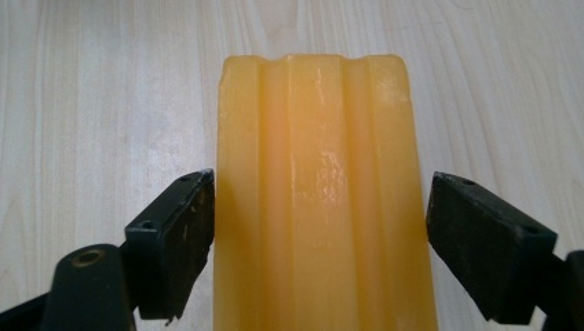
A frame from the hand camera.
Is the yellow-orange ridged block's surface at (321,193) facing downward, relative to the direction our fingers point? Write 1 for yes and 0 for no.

0

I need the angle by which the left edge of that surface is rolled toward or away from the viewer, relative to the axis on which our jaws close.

1° away

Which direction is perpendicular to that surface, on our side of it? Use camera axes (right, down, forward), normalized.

(-0.01, -0.19, -0.98)

